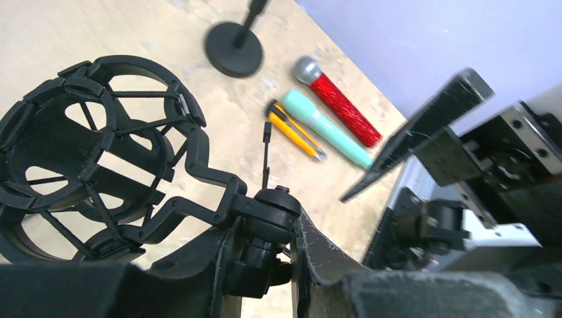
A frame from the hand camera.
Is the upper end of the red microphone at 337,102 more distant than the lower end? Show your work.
Ends: upper 298,60; lower 375,144
Axis, lower to upper (right, down, forward): x=-0.71, y=-0.67, z=-0.23
Result: No.
